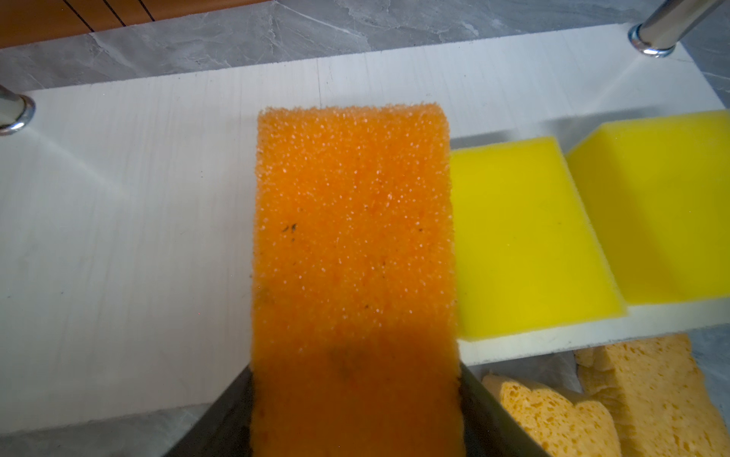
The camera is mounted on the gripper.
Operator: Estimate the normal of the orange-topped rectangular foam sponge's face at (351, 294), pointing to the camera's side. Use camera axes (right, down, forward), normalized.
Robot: [0.00, -0.13, -0.99]
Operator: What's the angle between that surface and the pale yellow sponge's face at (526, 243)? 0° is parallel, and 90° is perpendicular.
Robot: 9°
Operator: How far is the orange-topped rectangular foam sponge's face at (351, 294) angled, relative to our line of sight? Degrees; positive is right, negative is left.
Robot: -3
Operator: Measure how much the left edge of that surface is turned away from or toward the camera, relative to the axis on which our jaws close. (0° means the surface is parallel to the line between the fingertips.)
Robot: Away from the camera by 2°
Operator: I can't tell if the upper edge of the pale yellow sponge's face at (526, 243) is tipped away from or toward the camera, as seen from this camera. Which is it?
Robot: Away from the camera
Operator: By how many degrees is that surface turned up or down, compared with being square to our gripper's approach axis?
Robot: Up by 44°
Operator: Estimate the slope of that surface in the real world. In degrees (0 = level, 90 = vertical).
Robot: 1°
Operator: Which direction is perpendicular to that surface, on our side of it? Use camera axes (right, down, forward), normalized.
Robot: [0.02, -0.29, -0.96]
